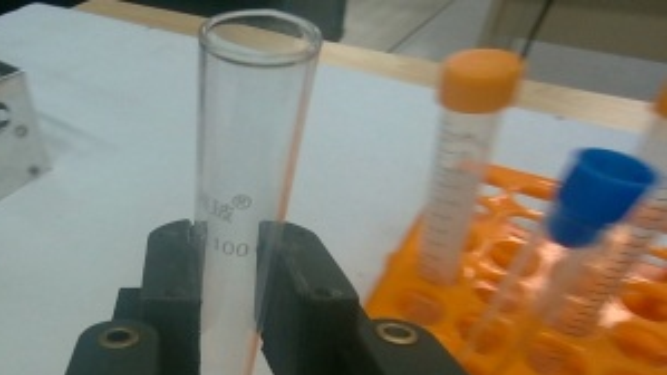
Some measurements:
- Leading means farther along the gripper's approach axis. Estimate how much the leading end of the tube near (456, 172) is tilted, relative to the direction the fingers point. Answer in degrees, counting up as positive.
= -64
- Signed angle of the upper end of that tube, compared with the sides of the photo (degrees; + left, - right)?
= -13
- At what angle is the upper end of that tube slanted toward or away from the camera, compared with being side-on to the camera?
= toward the camera by 36 degrees
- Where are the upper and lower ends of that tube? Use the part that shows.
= (484, 50) and (431, 281)
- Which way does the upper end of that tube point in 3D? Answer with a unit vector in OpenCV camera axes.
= [0.00, -0.81, -0.59]
